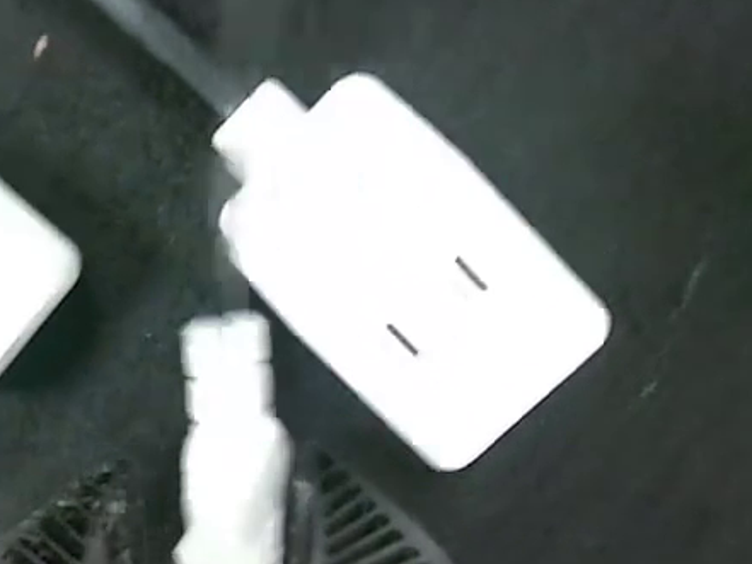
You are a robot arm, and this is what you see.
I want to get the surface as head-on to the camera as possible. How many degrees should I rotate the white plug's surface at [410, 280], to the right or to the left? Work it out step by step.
Normal (right, down, forward): x=0.18, y=0.13, z=-0.98
Result: Turn it left by 13°
